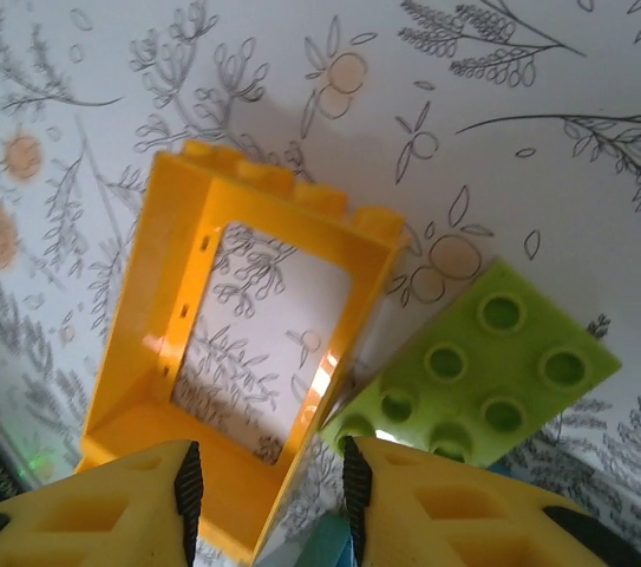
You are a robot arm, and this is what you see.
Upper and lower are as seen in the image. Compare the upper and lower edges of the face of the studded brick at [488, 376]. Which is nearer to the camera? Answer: Upper
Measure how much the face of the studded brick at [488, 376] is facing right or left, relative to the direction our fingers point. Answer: Left by 26 degrees
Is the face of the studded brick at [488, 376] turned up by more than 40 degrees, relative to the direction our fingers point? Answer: Nope
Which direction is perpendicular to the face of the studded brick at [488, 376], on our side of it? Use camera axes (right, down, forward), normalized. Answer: [-0.31, 0.12, -0.94]
